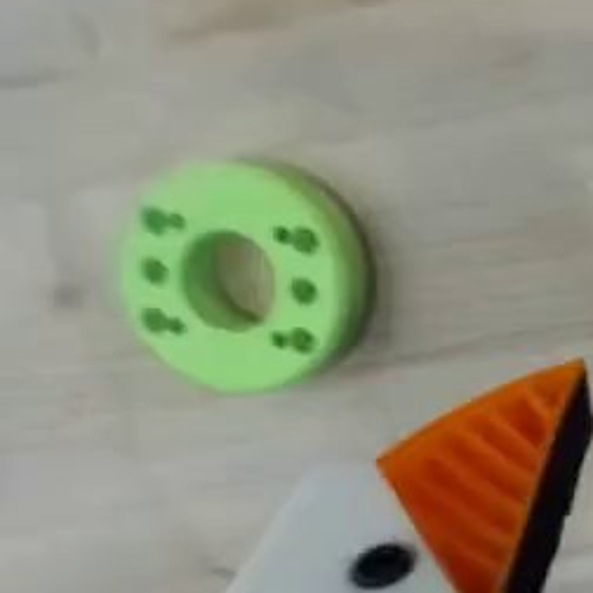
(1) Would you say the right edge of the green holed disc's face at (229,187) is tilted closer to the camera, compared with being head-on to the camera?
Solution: yes
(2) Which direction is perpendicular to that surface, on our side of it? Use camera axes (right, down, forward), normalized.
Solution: (-0.53, 0.14, -0.84)
